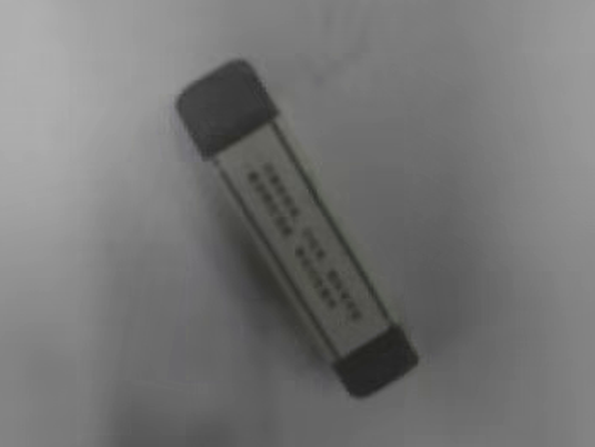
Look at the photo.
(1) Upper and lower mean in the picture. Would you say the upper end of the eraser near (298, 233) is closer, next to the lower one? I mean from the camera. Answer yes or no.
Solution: Yes.
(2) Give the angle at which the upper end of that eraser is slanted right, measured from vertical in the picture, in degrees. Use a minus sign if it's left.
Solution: -29
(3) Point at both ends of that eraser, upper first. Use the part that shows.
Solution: (208, 74) and (385, 385)
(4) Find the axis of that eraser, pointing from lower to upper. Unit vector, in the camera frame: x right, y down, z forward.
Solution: x=-0.48, y=-0.85, z=-0.23
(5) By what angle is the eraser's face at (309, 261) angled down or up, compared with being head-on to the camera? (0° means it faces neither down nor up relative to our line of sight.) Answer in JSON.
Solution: {"direction": "down", "degrees": 16}
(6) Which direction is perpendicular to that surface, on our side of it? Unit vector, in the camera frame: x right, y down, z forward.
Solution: x=0.10, y=0.22, z=-0.97
